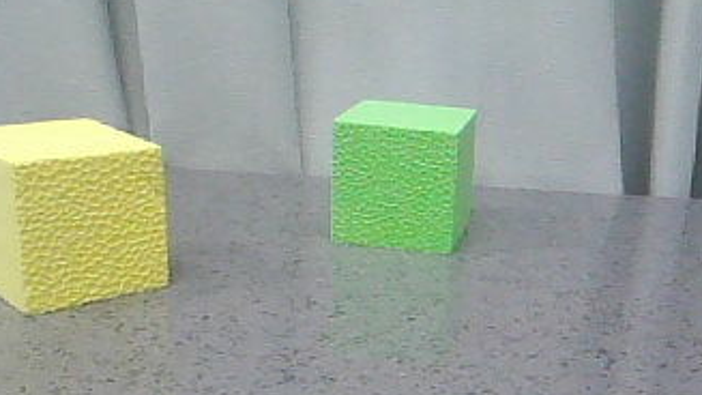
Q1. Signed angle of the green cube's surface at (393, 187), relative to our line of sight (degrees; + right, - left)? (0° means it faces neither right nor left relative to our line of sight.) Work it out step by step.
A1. Normal (right, down, forward): (-0.24, 0.27, -0.93)
Result: -12

